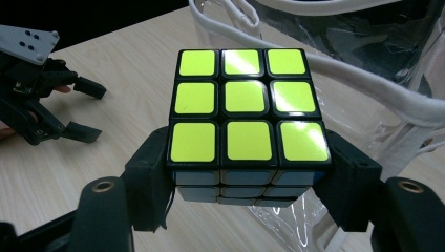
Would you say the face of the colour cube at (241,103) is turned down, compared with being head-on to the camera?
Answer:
no
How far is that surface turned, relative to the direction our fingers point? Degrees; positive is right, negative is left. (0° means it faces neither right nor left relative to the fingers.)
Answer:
-1
